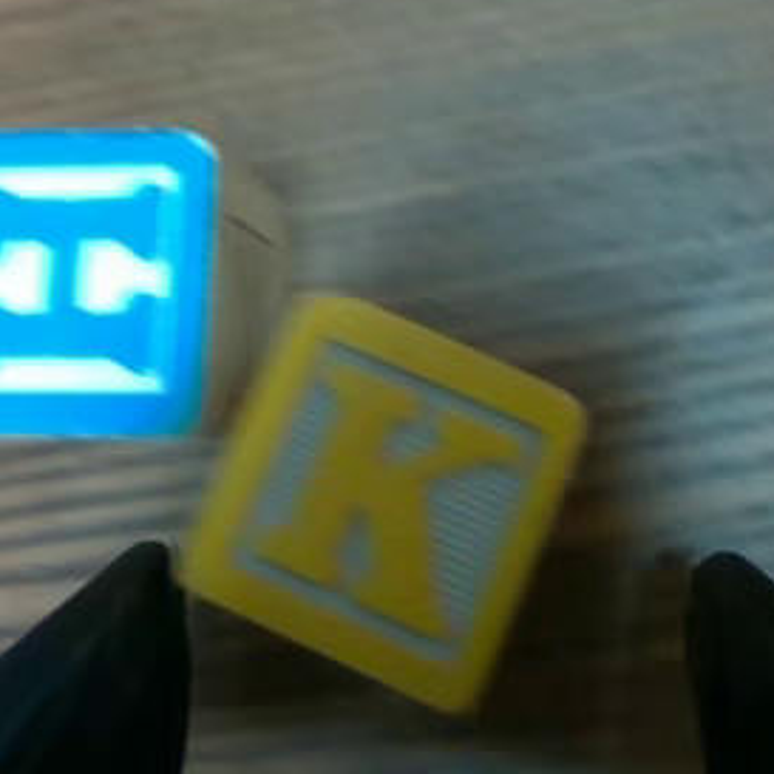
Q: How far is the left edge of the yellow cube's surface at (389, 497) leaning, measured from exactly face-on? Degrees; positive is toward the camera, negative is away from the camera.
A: -8
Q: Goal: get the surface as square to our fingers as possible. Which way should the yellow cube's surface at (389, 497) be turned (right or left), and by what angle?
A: turn it 3 deg right
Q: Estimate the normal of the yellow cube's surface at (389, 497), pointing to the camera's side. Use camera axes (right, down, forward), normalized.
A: x=-0.13, y=-0.05, z=-0.99
